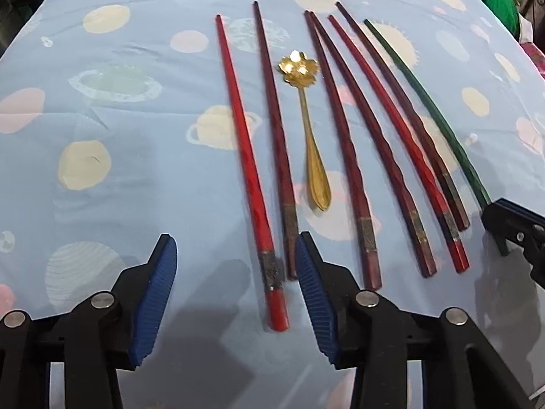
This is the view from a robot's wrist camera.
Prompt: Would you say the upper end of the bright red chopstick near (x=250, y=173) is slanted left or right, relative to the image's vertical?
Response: left

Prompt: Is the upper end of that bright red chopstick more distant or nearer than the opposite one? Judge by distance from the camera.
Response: more distant

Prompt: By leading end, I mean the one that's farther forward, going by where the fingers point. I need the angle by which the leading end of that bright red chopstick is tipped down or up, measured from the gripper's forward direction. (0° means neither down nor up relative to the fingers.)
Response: up by 43°

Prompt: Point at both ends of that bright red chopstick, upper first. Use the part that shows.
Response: (x=216, y=15) and (x=282, y=331)

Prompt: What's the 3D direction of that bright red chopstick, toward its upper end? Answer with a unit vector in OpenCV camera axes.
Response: x=-0.21, y=-0.91, z=0.36

